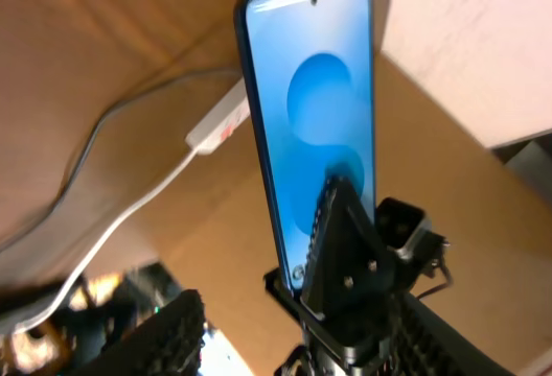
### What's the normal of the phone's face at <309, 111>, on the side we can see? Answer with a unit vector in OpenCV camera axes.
(0.52, 0.36, -0.78)

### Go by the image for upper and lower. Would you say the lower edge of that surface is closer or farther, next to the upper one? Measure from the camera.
farther

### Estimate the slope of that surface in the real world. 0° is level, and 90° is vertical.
43°

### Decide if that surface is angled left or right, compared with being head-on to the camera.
right

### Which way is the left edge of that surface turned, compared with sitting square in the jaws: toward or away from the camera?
toward the camera

